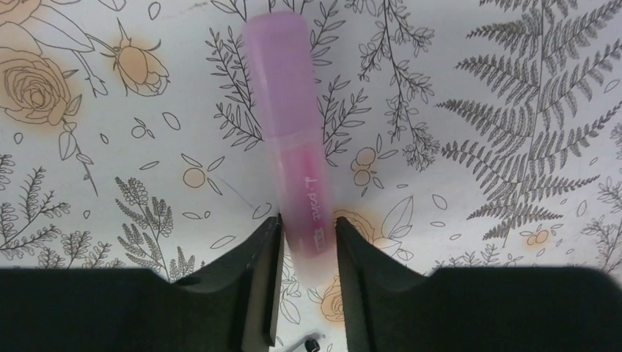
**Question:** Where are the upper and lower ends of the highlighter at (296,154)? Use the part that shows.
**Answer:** (269,13) and (322,285)

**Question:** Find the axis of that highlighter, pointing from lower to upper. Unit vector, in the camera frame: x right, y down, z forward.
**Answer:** (-0.16, -0.91, -0.37)

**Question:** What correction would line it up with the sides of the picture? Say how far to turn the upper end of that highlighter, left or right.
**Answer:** Turn it right by 11 degrees

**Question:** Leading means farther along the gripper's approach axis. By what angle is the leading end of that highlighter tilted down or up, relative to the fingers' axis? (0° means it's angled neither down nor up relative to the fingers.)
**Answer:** Up by 63 degrees

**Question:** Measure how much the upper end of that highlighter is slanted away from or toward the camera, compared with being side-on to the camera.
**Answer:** Toward by 21 degrees

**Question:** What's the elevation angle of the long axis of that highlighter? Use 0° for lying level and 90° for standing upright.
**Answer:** 1 degree

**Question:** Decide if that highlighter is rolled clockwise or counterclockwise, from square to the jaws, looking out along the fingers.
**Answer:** Counterclockwise

